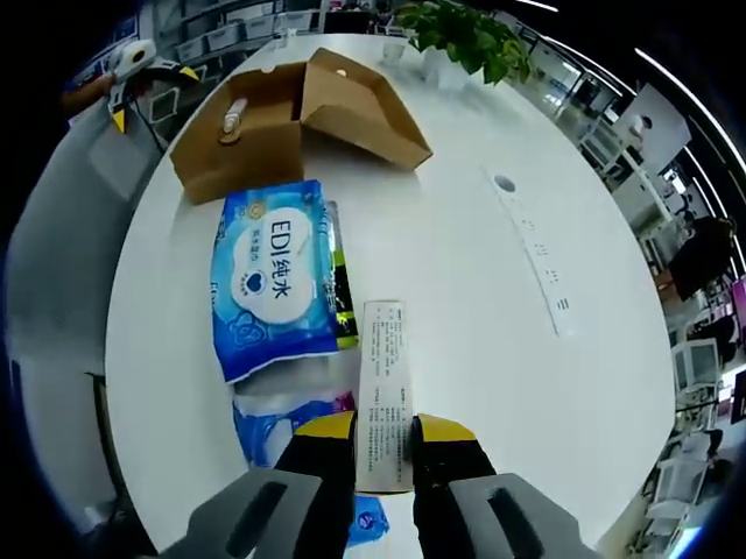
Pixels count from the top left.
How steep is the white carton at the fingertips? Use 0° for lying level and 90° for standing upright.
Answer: 22 degrees
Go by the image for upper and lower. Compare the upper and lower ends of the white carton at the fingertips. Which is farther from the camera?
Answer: upper
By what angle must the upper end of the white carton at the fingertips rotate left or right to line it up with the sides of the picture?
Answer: 0 degrees
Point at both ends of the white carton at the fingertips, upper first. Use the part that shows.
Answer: (x=385, y=300) and (x=384, y=493)
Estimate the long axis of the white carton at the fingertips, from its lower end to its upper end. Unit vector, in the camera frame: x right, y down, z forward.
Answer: [0.04, -0.66, 0.75]
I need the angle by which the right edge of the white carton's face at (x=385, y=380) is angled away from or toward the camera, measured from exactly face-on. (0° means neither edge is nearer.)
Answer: 3 degrees away
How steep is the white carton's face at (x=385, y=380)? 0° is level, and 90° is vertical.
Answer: 23 degrees
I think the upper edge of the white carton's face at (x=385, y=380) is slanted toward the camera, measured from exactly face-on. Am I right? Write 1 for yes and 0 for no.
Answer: 0
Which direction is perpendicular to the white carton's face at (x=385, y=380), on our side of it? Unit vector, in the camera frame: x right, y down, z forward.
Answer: [0.01, -0.73, -0.68]
